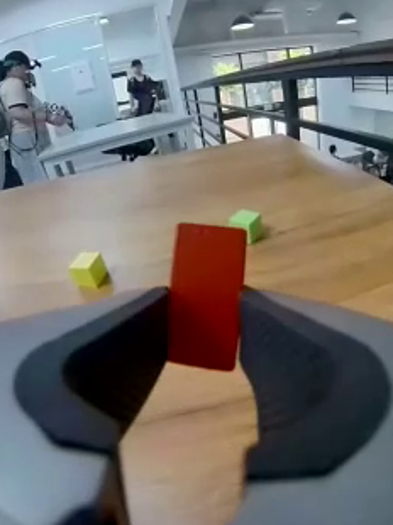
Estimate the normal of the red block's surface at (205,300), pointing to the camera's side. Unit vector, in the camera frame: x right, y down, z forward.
x=-0.11, y=0.03, z=-0.99
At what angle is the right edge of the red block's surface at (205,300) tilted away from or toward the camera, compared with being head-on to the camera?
toward the camera by 4°
